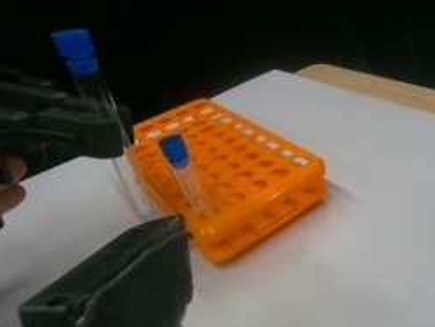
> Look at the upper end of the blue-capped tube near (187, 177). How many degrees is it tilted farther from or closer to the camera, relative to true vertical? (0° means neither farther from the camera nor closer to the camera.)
8° closer to the camera
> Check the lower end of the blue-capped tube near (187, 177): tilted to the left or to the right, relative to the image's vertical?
To the right
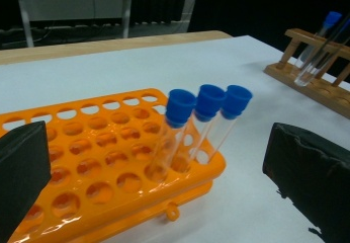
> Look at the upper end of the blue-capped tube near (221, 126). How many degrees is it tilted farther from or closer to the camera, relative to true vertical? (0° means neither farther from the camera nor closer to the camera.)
2° closer to the camera
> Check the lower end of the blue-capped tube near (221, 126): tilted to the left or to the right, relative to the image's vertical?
To the left
